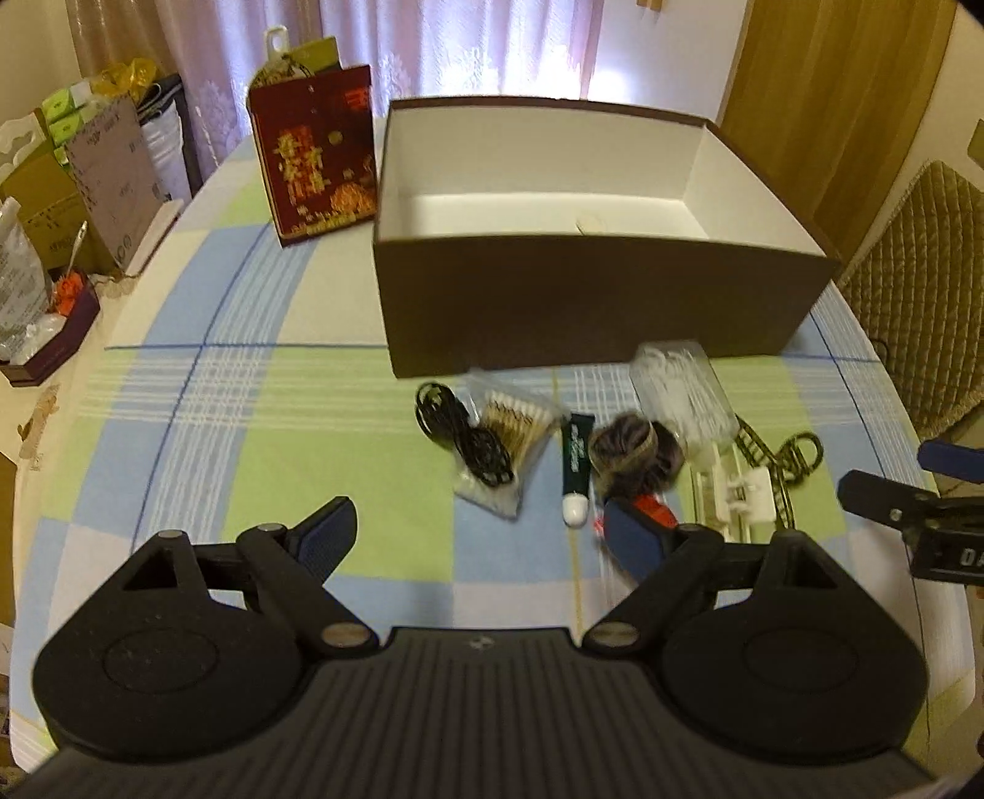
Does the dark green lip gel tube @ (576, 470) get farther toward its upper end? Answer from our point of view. Yep
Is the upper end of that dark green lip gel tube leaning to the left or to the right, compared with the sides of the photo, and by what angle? Right by 1 deg
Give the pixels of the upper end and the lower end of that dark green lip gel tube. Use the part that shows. (576, 413) and (575, 527)
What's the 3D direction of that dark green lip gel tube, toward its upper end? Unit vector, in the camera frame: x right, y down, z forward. x=0.11, y=-0.75, z=0.65
